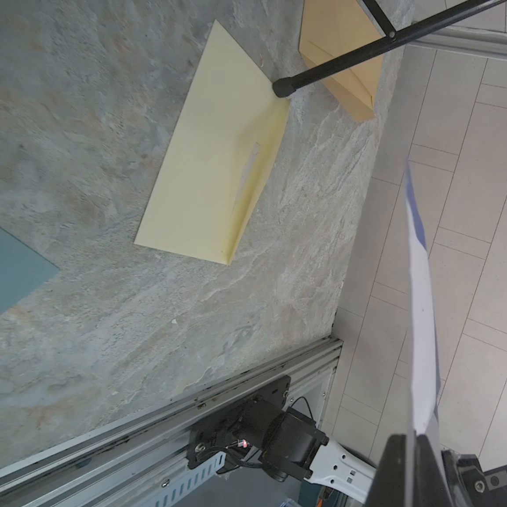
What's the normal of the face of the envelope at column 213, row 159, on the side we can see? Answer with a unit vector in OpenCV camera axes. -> (0.67, 0.30, -0.68)
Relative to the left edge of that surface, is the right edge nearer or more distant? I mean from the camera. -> More distant.
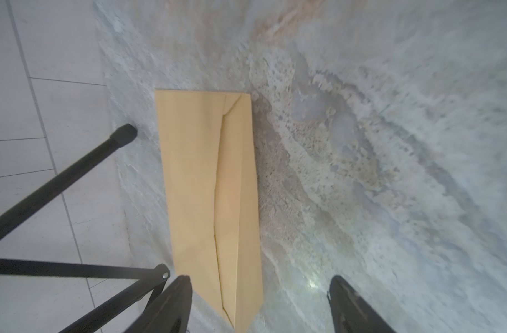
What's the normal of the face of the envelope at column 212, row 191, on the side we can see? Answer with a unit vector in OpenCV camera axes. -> (-0.62, 0.18, -0.76)
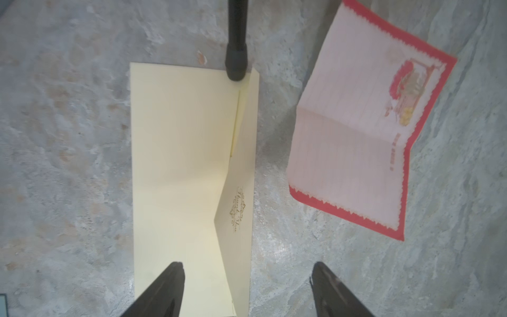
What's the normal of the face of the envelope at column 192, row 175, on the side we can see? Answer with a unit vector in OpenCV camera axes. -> (0.12, 0.05, -0.99)
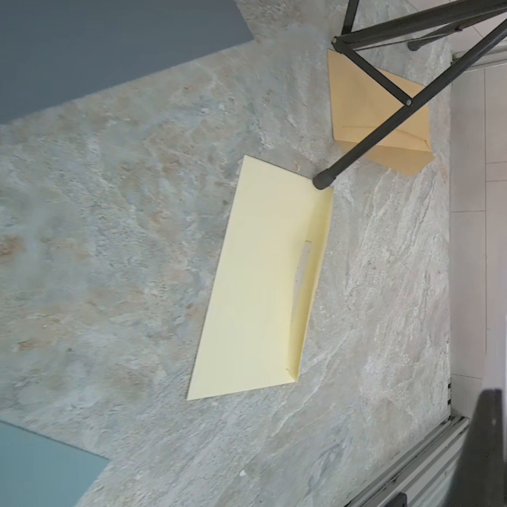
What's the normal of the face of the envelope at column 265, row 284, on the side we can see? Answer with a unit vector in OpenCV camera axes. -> (0.53, 0.04, -0.85)
